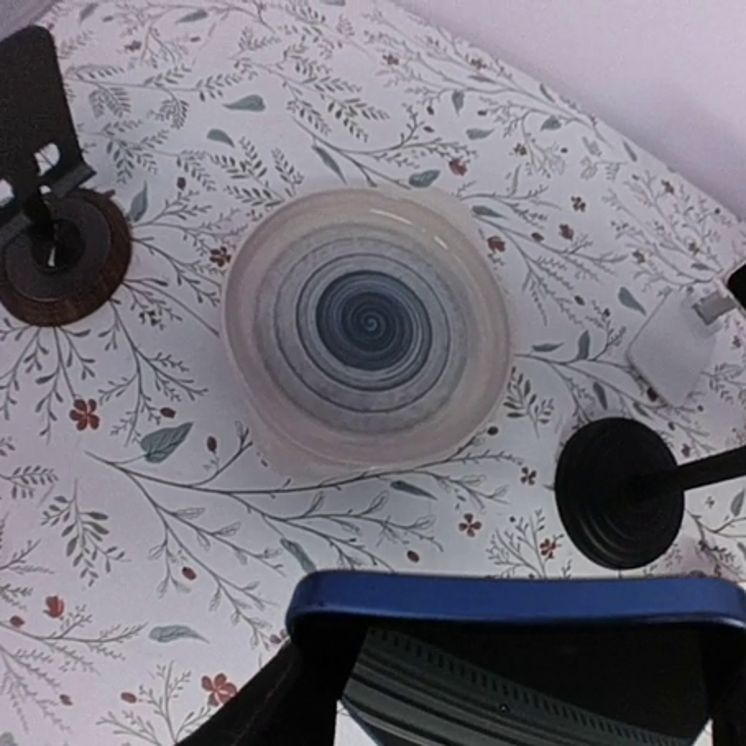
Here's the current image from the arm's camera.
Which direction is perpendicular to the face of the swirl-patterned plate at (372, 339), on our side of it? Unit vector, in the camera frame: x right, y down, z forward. x=0.27, y=-0.32, z=-0.91
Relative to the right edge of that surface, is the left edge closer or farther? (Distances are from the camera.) Closer.
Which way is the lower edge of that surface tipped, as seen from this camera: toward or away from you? Toward.
